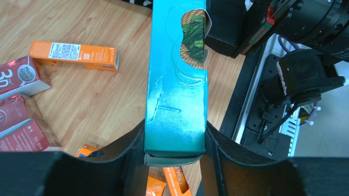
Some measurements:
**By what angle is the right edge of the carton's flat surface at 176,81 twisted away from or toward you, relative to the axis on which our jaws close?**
2° away

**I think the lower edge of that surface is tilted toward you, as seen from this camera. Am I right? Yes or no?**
yes

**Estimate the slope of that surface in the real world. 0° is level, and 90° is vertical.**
6°

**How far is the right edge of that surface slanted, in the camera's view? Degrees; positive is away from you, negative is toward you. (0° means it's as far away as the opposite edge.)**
2

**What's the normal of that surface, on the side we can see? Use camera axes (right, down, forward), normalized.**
[0.02, -0.22, -0.97]

